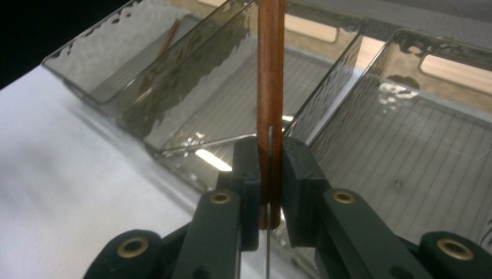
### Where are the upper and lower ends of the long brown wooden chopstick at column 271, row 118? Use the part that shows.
column 272, row 0 and column 269, row 228

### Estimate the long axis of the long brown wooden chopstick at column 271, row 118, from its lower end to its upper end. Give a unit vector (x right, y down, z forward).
[0.00, -0.99, -0.15]

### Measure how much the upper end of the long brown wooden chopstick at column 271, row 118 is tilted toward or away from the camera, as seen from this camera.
Toward the camera by 5 deg

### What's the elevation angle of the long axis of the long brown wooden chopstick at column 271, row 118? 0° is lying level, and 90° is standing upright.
41 deg

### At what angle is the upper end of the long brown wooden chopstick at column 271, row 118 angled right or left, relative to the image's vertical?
Right by 1 deg

